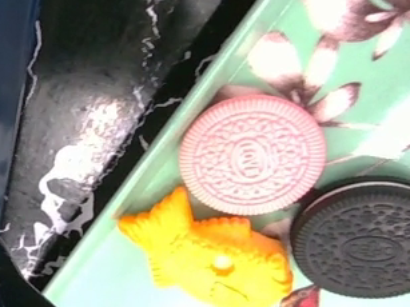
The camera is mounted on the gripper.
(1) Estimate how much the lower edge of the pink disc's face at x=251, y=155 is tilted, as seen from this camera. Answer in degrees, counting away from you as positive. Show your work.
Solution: Normal (right, down, forward): (0.06, 0.46, -0.89)
Result: 28
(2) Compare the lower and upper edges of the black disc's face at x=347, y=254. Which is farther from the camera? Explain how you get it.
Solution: Normal (right, down, forward): (0.04, 0.46, -0.88)
Result: The lower edge.
